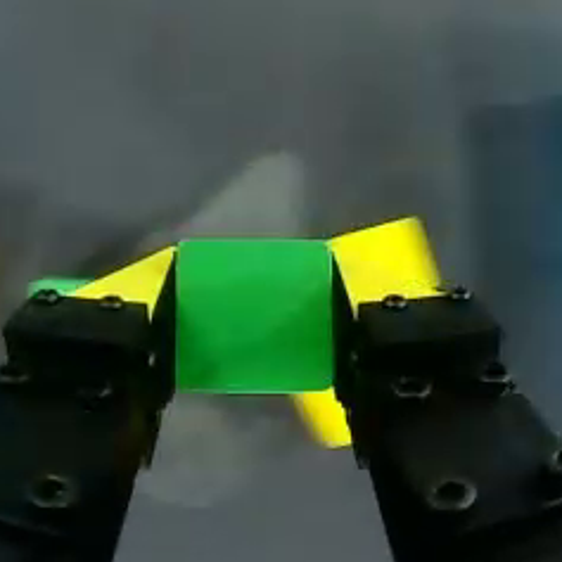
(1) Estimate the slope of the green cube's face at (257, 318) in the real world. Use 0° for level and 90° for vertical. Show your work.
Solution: Normal (right, down, forward): (0.00, 0.03, -1.00)
Up: (0.08, -0.23, -0.97)
Result: 16°
